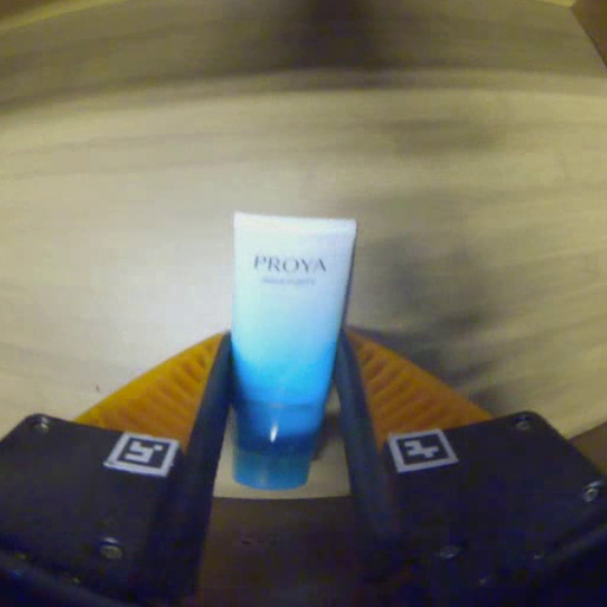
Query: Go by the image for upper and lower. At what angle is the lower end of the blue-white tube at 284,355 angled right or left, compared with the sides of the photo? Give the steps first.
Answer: Ends: lower 275,489; upper 293,216
Result: Left by 4 deg.
